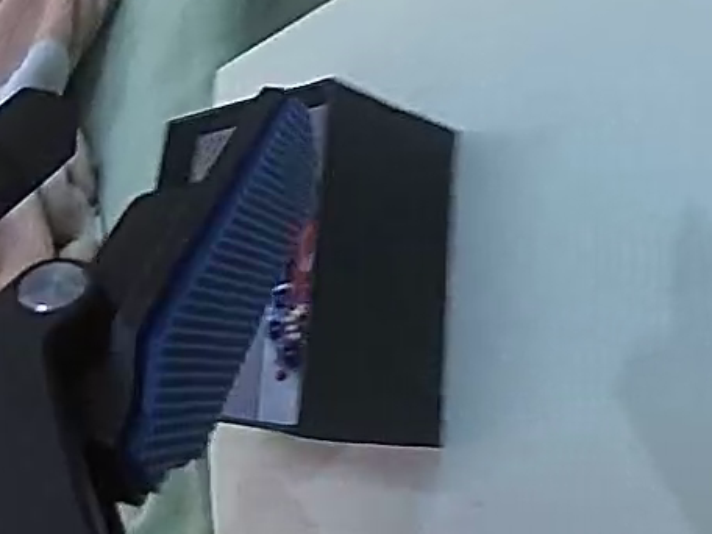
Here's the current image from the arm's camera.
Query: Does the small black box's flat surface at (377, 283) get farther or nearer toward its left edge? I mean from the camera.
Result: nearer
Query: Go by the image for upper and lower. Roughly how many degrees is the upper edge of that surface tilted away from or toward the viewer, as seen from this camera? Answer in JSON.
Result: {"direction": "away", "degrees": 5}
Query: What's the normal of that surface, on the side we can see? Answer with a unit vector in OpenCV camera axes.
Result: x=0.67, y=-0.07, z=-0.74
